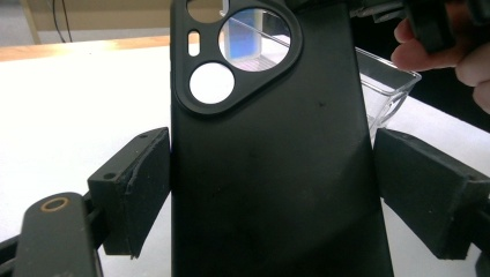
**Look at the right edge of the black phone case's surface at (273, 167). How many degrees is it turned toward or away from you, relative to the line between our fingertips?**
toward by 3 degrees

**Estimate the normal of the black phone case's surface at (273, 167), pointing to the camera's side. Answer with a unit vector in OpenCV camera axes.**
[-0.06, -0.20, -0.98]

